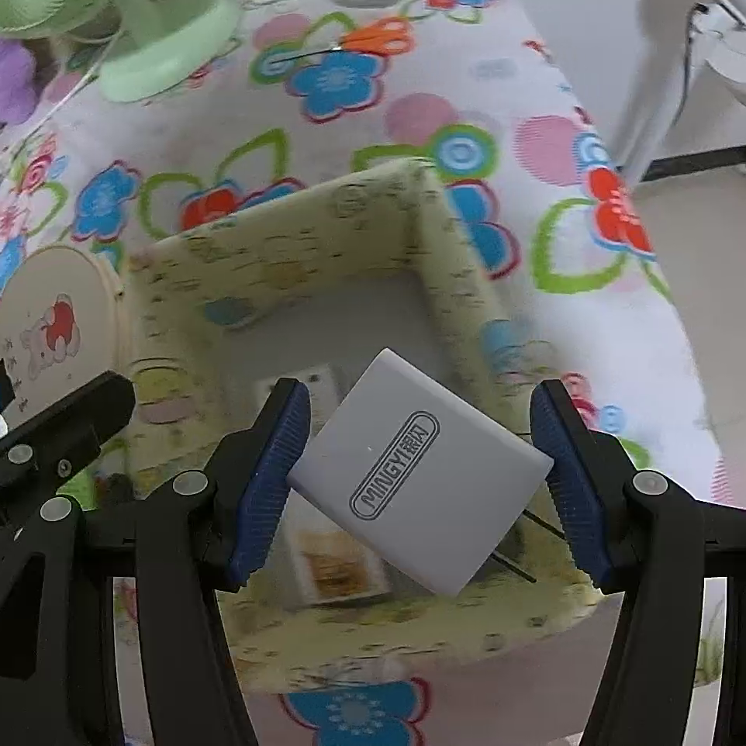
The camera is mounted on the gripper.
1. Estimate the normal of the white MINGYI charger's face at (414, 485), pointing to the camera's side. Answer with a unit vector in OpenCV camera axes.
(-0.18, -0.13, -0.97)
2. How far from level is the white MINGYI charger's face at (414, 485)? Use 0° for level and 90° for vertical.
5°.
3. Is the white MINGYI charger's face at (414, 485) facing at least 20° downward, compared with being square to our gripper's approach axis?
No.
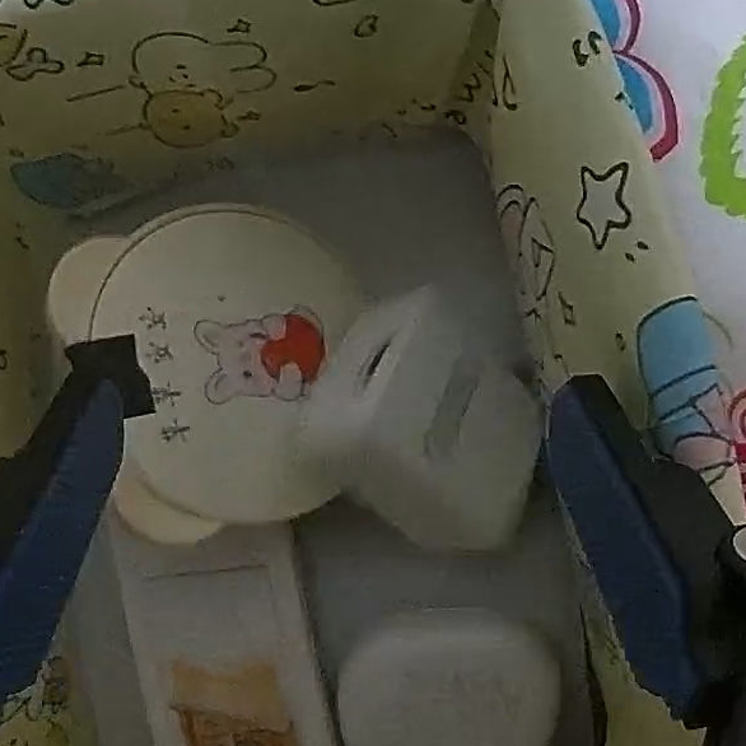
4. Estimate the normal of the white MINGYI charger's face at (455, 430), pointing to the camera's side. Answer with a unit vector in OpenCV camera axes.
(0.51, -0.07, -0.86)
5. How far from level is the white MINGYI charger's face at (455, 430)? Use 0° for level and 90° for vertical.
37°.
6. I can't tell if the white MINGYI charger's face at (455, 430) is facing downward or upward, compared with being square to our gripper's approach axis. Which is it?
Up.
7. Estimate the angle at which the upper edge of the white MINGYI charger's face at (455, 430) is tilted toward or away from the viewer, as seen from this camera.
Away by 1°.
